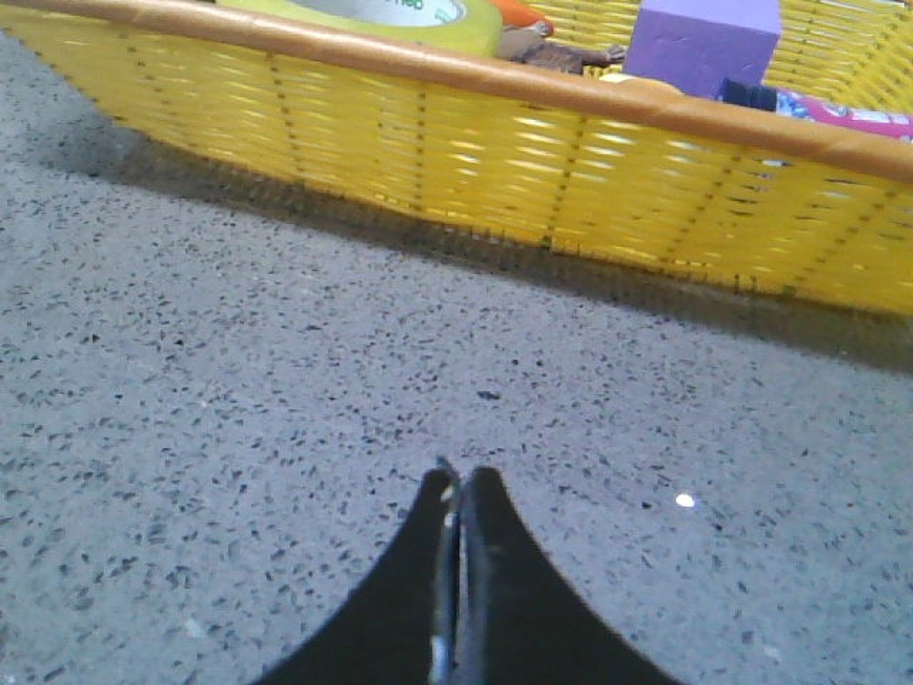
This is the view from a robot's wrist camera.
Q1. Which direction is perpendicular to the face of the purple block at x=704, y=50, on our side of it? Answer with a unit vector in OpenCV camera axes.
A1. [-0.31, 0.54, -0.78]

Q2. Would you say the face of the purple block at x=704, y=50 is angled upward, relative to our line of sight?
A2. No

